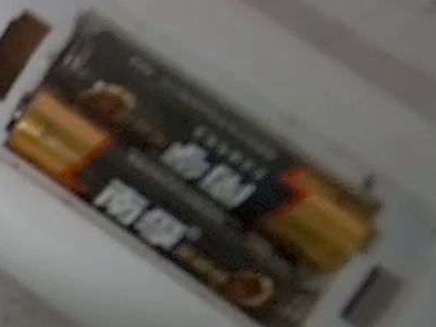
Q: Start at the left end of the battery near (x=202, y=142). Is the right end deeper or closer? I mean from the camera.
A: deeper
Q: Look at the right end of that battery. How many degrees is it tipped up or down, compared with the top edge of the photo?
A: 36 degrees down
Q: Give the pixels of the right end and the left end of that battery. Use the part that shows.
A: (x=359, y=254) and (x=66, y=45)
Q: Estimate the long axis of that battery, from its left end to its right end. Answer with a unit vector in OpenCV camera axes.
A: (0.76, 0.59, 0.25)
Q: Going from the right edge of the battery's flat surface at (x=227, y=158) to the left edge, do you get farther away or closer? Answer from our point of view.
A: closer
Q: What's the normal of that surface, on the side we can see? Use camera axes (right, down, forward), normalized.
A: (0.31, -0.01, -0.95)
